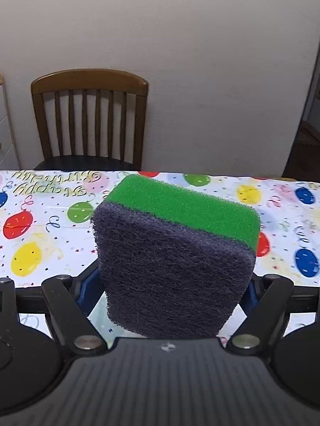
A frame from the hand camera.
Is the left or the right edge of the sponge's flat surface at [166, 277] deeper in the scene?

Left

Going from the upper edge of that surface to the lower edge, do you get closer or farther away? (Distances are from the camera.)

Farther away

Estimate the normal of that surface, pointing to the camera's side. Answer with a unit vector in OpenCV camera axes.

x=-0.33, y=0.51, z=-0.79

